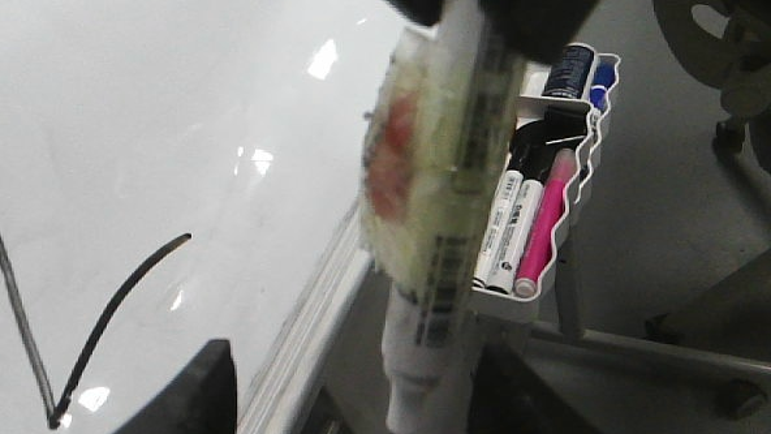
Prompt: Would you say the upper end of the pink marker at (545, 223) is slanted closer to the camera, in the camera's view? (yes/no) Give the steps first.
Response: Ends: upper (568, 148); lower (522, 297)
Axis, lower to upper (right, down, forward): [0.37, -0.73, 0.58]
Result: no

